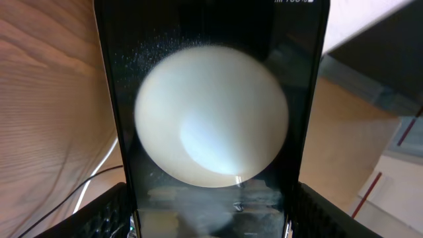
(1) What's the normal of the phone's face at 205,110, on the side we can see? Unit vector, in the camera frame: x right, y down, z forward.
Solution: (0.00, 0.33, -0.94)
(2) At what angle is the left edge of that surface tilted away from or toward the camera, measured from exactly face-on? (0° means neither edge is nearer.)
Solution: 2 deg away from the camera.
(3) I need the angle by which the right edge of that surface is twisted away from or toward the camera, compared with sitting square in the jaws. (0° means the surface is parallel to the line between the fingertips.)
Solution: 0 deg.
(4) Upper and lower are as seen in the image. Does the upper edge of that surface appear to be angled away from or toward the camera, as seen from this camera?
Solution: Toward the camera.
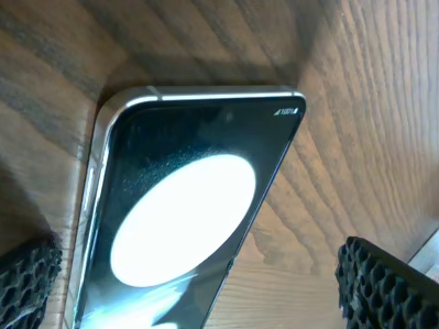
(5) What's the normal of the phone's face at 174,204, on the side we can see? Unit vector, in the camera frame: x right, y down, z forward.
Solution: (0.59, 0.57, -0.57)
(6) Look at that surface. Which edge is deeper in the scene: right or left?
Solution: The right edge.
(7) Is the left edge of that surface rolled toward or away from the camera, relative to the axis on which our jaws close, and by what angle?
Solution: 34 deg toward the camera.
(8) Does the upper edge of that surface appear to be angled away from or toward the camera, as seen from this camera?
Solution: Toward the camera.
